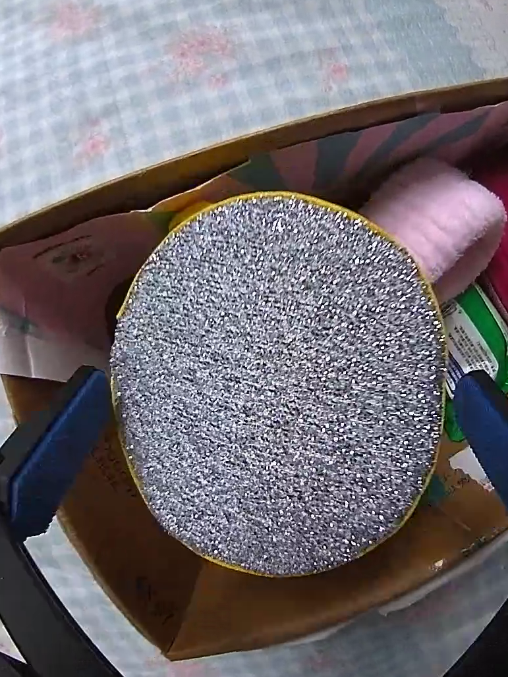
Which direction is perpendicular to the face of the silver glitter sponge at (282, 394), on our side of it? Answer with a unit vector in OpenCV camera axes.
[-0.15, 0.02, -0.99]
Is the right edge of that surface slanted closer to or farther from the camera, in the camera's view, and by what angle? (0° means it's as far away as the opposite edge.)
Closer to the camera by 5°
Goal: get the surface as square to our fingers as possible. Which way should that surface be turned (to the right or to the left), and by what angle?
Turn it to the right by 5°
